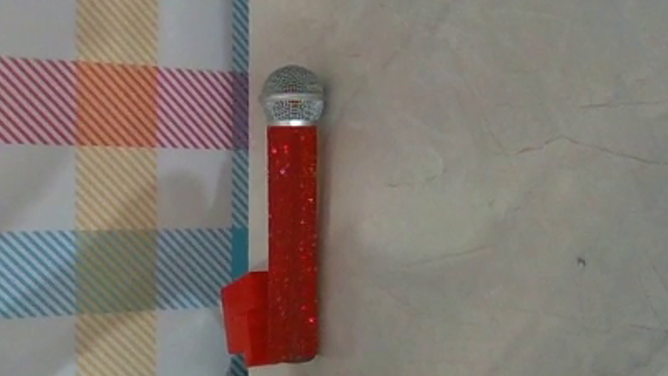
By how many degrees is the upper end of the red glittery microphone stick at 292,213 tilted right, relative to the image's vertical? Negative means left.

0

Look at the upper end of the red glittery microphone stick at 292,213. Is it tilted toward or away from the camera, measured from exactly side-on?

toward

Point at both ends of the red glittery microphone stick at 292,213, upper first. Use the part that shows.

292,66 and 291,362

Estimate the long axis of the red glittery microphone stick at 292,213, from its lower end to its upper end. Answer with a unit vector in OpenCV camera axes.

[0.01, -0.99, -0.12]

